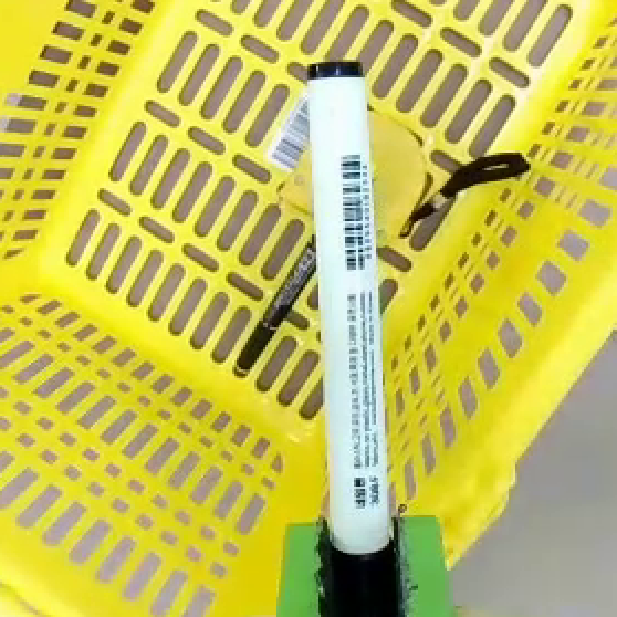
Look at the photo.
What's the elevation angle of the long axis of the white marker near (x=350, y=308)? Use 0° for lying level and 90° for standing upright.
2°
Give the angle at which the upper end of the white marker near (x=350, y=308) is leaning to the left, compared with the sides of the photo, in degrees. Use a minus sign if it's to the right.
3
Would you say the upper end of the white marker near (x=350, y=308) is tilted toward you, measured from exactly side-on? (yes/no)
Yes
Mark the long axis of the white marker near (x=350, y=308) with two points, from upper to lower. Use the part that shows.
(x=336, y=62) and (x=361, y=554)
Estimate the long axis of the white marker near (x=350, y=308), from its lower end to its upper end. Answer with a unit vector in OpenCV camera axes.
x=-0.06, y=-0.97, z=-0.23
